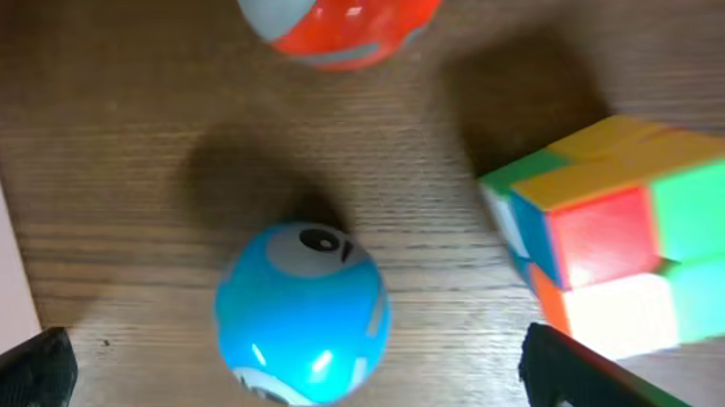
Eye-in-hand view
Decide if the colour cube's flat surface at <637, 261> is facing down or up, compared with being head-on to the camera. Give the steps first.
Normal (right, down, forward): [0.04, 0.30, -0.95]
Result: down

